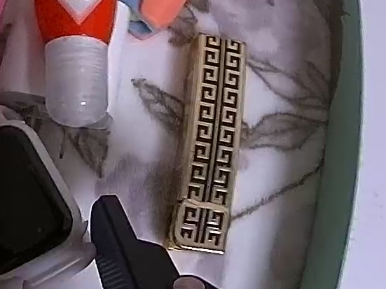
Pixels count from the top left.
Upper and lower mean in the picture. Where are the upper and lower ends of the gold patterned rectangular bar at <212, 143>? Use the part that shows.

<218, 35> and <197, 251>

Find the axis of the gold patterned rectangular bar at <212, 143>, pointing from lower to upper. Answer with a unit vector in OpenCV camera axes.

x=0.10, y=-0.96, z=0.24

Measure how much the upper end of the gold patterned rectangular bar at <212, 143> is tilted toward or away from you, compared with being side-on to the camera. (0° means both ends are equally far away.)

Away by 15 degrees

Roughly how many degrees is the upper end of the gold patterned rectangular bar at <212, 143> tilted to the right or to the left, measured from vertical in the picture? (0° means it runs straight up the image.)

Right by 6 degrees

